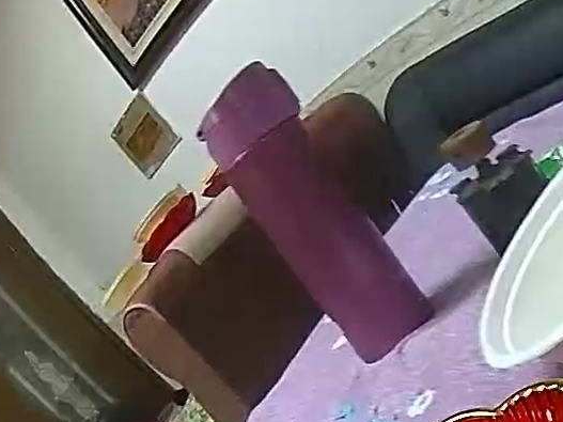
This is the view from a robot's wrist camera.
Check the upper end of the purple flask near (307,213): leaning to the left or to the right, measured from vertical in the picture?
Left
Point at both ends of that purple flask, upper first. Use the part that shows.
(222,83) and (399,344)
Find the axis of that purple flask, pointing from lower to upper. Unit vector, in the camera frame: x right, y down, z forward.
[-0.59, -0.81, 0.01]
